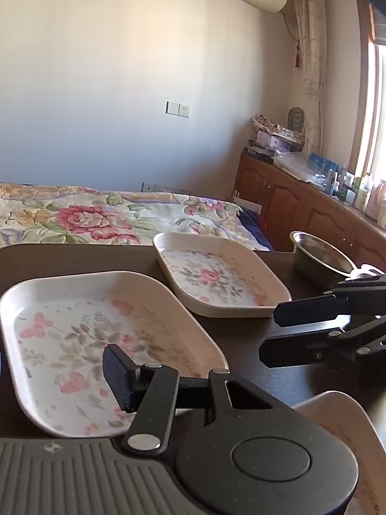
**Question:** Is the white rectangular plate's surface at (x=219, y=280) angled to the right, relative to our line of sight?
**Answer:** Yes.

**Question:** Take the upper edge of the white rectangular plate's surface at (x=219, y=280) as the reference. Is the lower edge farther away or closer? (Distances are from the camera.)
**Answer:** Closer.

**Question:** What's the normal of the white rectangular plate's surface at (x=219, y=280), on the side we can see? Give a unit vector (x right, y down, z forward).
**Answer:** x=0.28, y=-0.85, z=-0.43

